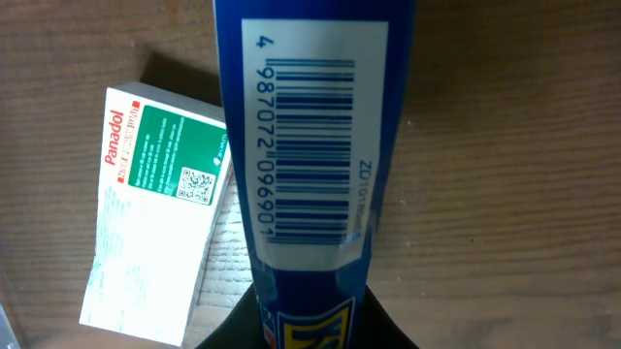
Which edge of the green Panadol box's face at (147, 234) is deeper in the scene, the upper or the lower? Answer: lower
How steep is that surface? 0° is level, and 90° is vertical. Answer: 2 degrees
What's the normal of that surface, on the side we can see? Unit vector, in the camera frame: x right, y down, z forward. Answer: [0.02, 0.36, -0.93]
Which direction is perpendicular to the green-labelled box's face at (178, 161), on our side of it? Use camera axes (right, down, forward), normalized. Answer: [0.07, 0.30, -0.95]
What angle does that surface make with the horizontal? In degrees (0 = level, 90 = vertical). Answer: 5 degrees
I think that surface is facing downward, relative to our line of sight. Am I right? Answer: yes
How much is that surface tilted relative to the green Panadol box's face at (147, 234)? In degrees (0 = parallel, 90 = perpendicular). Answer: 4 degrees
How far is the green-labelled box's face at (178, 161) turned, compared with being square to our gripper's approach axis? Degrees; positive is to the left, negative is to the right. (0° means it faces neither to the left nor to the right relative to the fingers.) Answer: -4
